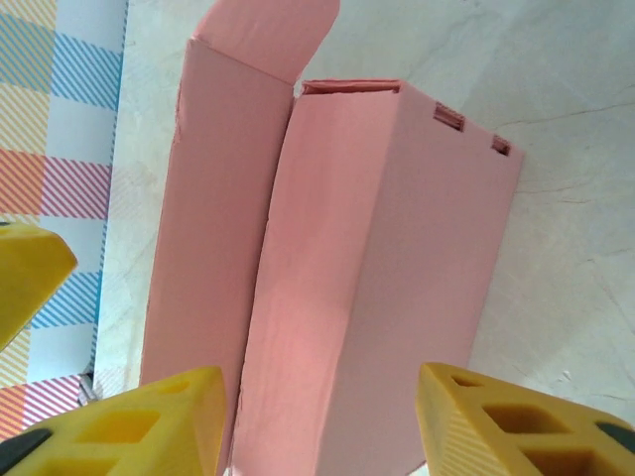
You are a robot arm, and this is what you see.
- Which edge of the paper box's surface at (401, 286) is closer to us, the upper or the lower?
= Upper
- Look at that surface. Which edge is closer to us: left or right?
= Left
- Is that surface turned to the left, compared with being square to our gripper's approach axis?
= No
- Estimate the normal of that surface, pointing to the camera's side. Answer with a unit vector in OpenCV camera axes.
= (0.69, 0.24, -0.68)
